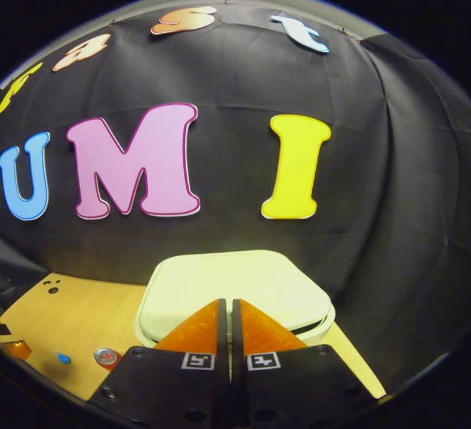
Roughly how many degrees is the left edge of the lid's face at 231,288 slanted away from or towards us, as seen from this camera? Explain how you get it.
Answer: Normal (right, down, forward): (-0.03, -0.98, -0.21)
Result: 3 degrees away from us
